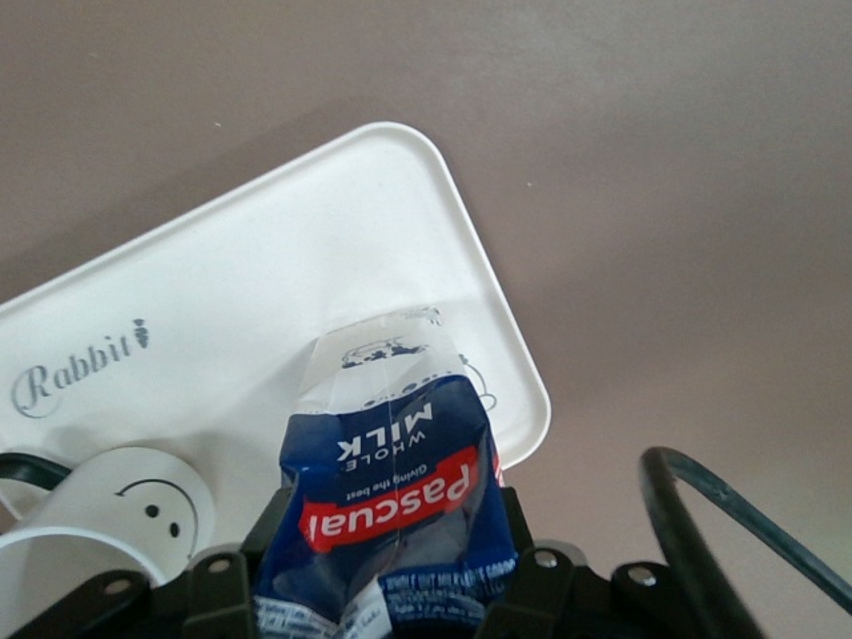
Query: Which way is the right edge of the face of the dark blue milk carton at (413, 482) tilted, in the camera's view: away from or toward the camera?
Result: toward
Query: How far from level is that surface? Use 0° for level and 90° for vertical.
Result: 80 deg
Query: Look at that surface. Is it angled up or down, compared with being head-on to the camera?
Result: up
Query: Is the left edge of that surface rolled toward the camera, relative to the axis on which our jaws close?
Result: no
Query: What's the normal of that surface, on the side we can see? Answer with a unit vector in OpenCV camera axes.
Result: x=-0.22, y=-0.89, z=-0.41
